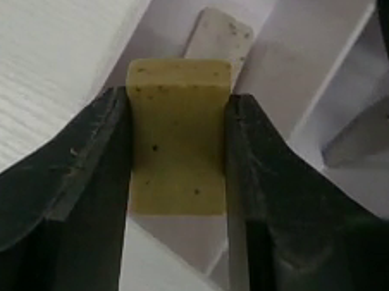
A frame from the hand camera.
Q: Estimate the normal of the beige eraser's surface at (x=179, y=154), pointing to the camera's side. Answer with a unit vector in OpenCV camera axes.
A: (-0.04, 0.43, -0.90)
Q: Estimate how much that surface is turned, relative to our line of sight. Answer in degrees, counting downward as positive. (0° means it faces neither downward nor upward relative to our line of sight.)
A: 26
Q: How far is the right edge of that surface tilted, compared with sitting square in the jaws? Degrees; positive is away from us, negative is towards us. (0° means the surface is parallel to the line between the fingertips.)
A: -1
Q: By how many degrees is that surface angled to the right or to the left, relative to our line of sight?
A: To the left by 4°.
